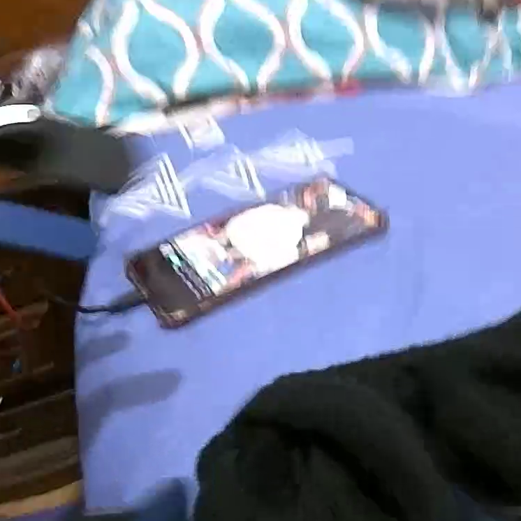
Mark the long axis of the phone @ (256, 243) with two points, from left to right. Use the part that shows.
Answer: (138, 301) and (376, 190)
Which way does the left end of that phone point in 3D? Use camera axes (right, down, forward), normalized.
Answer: (-0.84, 0.41, -0.35)
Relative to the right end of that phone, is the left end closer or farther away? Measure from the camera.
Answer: Closer
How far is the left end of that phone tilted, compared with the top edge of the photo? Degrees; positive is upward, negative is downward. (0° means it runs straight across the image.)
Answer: -25
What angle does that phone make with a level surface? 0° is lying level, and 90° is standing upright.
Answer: 1°
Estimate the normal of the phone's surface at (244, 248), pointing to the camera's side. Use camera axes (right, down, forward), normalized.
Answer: (-0.14, -0.79, -0.60)
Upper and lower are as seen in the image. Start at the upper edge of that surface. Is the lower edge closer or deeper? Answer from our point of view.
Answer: Closer
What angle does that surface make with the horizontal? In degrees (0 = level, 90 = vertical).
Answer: 1°
